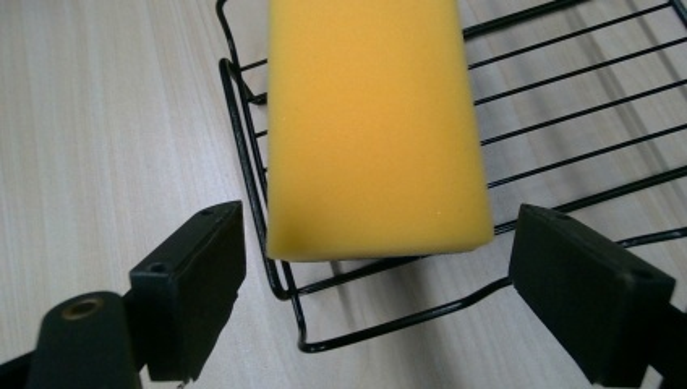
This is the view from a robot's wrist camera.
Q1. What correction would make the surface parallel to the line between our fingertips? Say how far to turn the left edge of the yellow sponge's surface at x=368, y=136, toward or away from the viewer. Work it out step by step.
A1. Normal (right, down, forward): (-0.06, -0.20, -0.98)
Line between the fingertips: (1.00, 0.01, 0.01)
Result: turn it 4 deg toward the viewer

